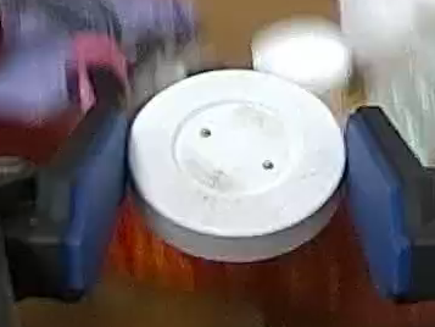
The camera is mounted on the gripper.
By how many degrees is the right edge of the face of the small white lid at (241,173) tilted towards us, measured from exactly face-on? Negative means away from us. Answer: 0
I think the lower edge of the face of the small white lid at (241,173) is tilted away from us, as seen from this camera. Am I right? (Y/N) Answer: N
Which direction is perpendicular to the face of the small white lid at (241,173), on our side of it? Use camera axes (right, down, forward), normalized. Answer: x=-0.01, y=-0.59, z=-0.80
